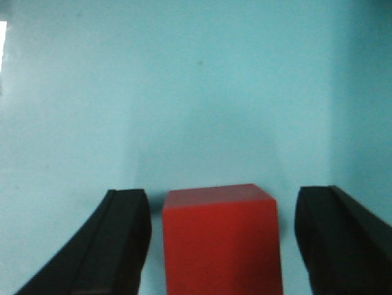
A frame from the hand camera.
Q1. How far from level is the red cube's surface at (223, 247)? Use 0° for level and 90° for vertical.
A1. 1°

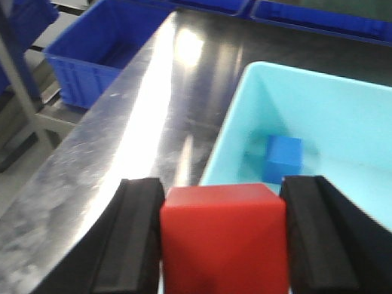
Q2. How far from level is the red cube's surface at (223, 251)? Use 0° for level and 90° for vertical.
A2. 57°

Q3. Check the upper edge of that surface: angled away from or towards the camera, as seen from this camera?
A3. towards

